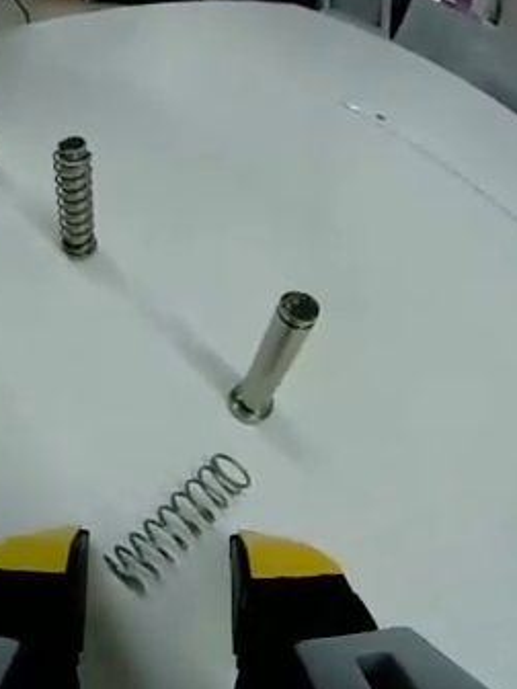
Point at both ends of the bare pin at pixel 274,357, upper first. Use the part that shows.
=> 305,292 and 241,420
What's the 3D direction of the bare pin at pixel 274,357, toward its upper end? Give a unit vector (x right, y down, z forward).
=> x=0.25, y=-0.57, z=-0.78
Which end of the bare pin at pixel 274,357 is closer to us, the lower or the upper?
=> Upper
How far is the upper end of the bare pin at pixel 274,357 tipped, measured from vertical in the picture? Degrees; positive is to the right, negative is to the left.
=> 27
